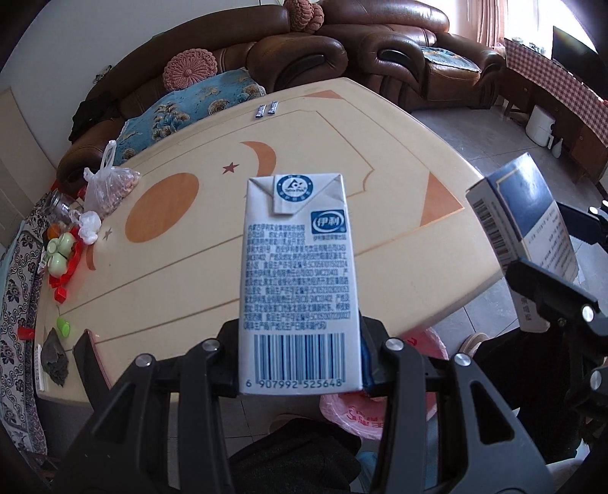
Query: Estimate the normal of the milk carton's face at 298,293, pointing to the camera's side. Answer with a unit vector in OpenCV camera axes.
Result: (0.01, -0.35, -0.94)
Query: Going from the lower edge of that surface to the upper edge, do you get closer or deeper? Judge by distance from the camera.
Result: Deeper
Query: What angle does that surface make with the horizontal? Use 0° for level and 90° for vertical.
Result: 15°
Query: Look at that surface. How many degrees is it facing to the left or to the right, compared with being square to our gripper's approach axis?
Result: 0°
